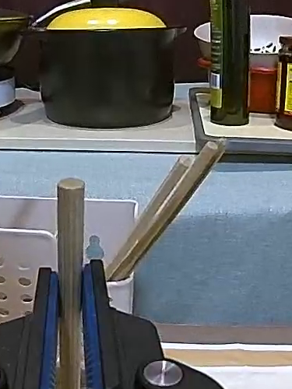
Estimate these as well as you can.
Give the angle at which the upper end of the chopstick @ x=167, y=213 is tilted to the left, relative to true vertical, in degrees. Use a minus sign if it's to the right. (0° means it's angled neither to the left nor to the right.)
-27
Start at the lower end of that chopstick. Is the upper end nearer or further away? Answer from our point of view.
Nearer.
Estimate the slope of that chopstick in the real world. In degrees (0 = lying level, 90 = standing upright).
55 degrees.
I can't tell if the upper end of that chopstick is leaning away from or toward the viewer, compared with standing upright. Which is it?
Toward.
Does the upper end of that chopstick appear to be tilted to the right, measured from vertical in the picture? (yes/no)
Yes.
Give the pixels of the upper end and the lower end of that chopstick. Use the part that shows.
x=219, y=141 and x=113, y=283
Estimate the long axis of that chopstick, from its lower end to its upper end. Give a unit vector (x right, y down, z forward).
x=0.42, y=-0.63, z=-0.66
